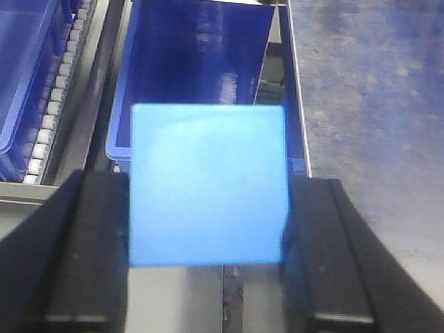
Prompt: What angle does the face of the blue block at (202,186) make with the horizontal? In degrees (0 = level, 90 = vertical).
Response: 36°

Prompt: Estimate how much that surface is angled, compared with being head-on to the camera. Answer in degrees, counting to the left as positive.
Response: -6

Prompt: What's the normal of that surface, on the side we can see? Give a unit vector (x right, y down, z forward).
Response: x=0.15, y=-0.02, z=-0.99

